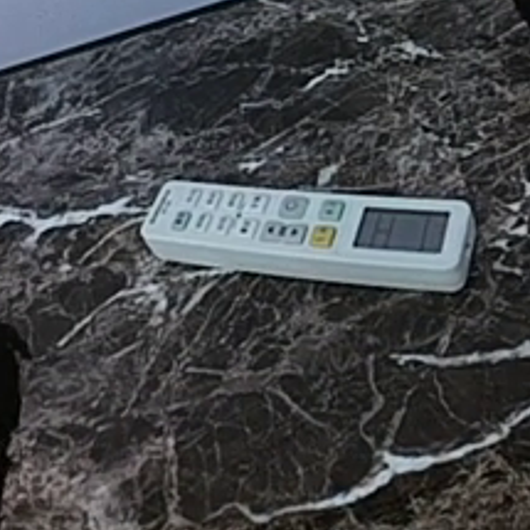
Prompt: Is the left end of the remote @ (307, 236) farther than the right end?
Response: Yes.

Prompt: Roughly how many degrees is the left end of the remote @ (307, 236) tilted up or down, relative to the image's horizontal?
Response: Up by 6 deg.

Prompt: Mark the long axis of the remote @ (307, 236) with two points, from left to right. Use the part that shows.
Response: (143, 214) and (473, 250)

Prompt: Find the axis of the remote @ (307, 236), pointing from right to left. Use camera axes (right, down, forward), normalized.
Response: x=-0.90, y=-0.12, z=0.43

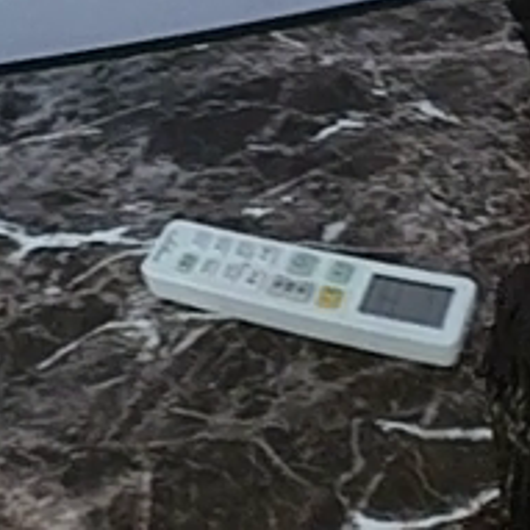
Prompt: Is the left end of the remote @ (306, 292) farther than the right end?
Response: Yes.

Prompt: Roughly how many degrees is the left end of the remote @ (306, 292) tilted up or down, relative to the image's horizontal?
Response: Up by 13 deg.

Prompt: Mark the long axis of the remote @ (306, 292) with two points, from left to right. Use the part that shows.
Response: (146, 252) and (468, 326)

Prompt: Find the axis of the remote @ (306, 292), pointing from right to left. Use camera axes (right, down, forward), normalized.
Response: x=-0.92, y=-0.23, z=0.33

